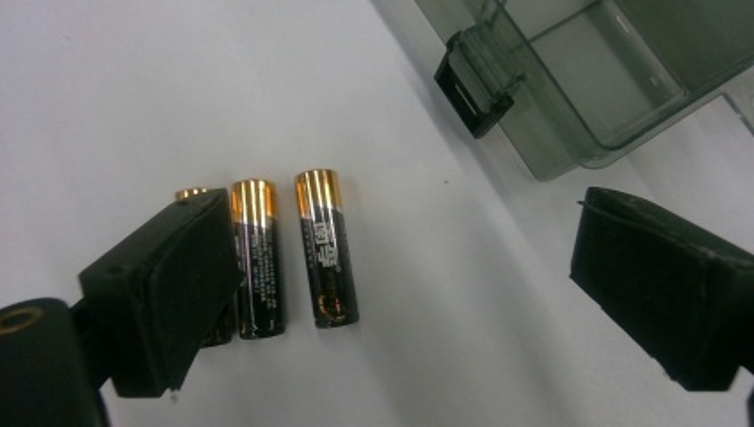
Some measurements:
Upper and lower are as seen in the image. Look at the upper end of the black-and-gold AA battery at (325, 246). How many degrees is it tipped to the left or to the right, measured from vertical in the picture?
to the left by 7 degrees
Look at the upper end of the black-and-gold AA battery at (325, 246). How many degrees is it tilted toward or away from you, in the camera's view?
away from me by 6 degrees
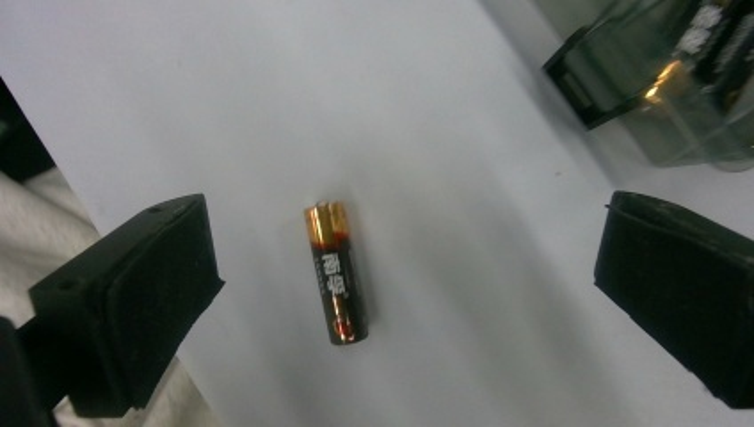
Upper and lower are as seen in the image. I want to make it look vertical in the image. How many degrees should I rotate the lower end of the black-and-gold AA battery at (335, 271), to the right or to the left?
turn it to the left by 11 degrees
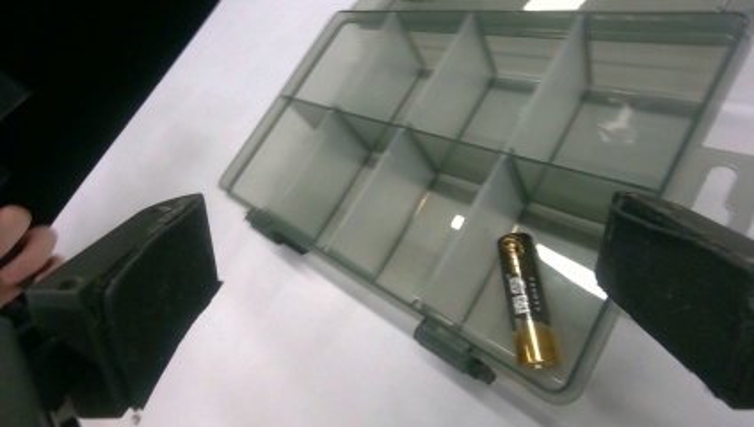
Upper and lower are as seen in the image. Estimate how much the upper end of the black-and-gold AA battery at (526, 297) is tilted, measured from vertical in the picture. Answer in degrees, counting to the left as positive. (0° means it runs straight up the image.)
13
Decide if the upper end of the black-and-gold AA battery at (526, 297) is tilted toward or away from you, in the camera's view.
away from me
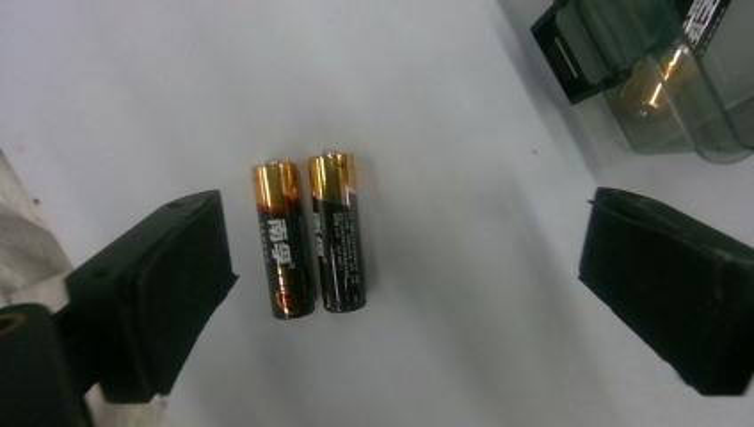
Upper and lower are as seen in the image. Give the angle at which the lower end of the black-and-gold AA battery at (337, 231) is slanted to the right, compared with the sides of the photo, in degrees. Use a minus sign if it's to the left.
5
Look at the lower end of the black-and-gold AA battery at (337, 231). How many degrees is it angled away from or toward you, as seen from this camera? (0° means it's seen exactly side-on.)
away from me by 8 degrees
